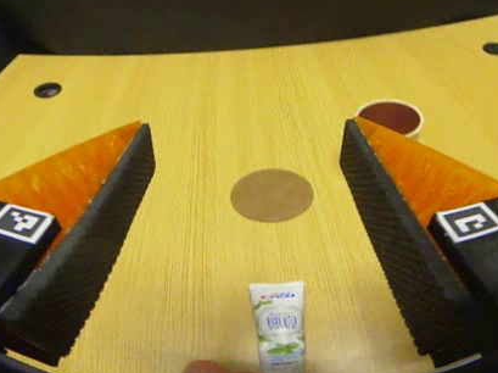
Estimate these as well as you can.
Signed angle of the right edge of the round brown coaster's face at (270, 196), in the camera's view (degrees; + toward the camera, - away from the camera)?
1
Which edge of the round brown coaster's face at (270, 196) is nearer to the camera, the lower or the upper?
lower
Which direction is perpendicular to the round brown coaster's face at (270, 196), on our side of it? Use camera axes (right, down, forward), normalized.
(-0.04, -0.59, -0.80)
